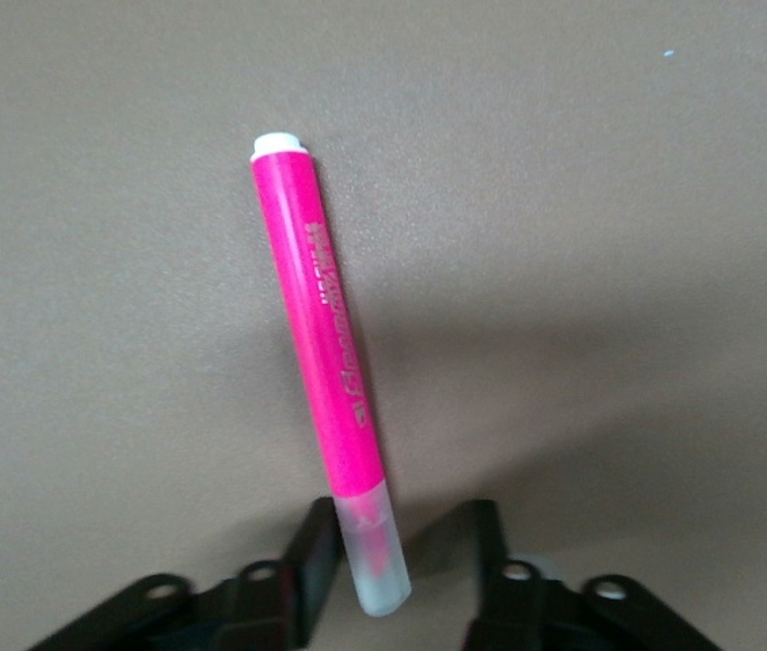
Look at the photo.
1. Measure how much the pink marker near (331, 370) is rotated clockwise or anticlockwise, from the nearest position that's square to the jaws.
10° anticlockwise
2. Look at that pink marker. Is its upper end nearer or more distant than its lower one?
Nearer
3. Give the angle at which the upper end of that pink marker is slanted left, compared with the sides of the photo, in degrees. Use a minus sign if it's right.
13
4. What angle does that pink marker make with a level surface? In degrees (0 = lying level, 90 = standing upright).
0°
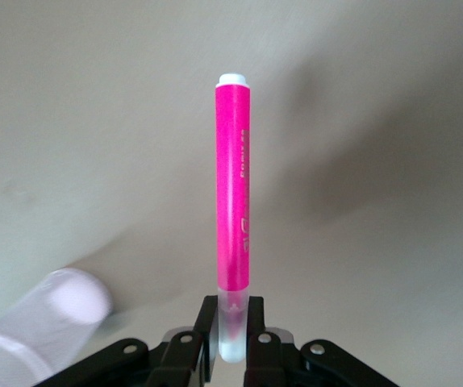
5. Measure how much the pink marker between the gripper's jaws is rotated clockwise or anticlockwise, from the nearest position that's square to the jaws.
2° clockwise
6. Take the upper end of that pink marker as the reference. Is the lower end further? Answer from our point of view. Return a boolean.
True
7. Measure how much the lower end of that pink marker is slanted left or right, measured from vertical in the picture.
0°
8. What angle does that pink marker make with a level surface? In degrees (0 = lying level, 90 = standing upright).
13°
